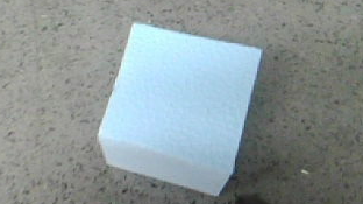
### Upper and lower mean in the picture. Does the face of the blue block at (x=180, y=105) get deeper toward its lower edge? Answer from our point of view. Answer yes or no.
no

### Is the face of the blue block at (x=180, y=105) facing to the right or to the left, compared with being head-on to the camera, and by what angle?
4° right

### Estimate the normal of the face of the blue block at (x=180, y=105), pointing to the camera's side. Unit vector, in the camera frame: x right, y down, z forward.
[0.07, -0.33, -0.94]

